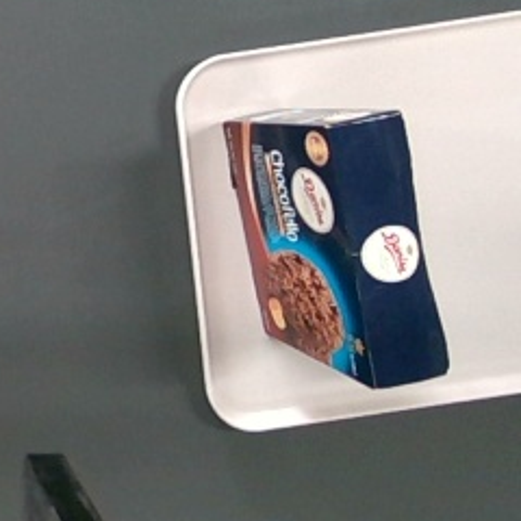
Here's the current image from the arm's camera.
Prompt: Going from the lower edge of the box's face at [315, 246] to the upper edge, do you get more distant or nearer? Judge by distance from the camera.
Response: nearer

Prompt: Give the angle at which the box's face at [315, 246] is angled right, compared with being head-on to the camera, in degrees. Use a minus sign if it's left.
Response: -61

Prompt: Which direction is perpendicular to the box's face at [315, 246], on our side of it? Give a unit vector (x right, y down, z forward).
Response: (-0.87, 0.24, -0.43)

